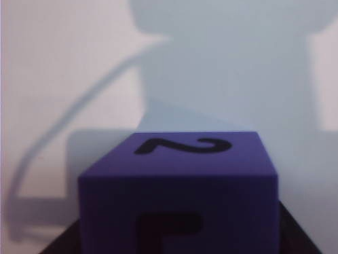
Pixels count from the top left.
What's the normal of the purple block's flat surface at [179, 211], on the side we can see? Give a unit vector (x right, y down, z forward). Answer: x=-0.14, y=0.14, z=-0.98
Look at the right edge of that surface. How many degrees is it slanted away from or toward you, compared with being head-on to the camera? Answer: toward me by 6 degrees
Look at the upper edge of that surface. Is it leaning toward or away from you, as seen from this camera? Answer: toward me
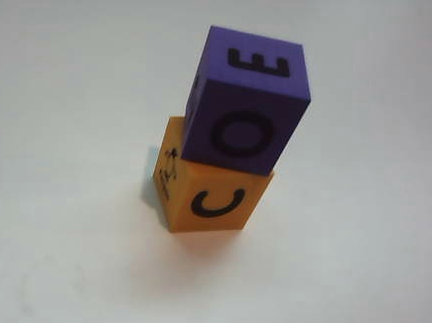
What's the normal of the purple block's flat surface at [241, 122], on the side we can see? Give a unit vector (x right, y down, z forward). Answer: x=-0.02, y=0.66, z=-0.75
